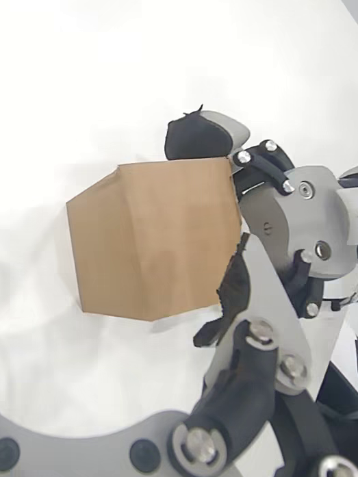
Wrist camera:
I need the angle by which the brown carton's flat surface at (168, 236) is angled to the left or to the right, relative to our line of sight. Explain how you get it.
Normal (right, down, forward): [0.58, -0.10, -0.81]
Result: 34 deg to the right
